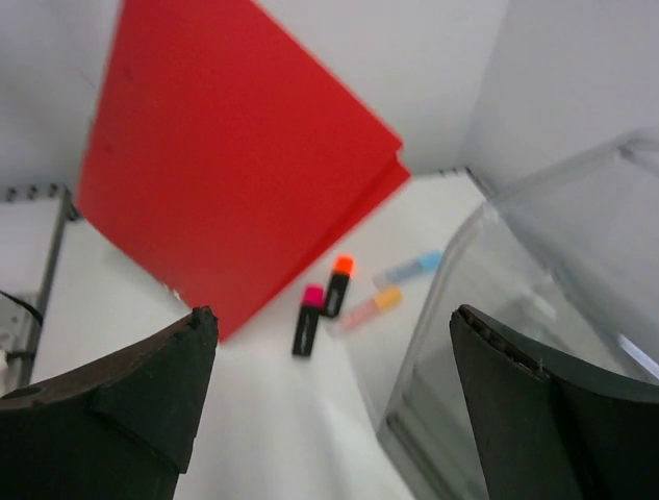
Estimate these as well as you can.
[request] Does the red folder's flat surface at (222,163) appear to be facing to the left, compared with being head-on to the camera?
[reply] Yes
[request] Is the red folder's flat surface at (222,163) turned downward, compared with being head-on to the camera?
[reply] Yes
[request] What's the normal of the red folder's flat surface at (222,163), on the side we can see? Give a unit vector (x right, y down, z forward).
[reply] [-0.37, 0.50, -0.79]
